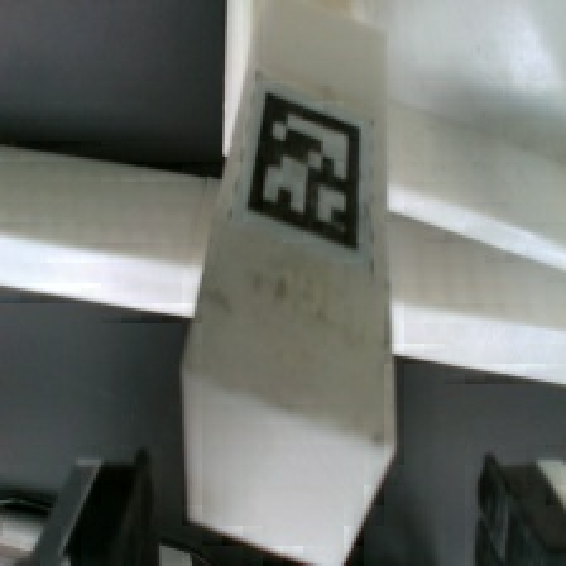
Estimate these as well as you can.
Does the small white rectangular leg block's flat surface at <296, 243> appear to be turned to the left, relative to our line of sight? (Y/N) N
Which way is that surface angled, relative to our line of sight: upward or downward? Up
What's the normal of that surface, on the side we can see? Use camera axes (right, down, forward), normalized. [0.12, -0.63, -0.77]
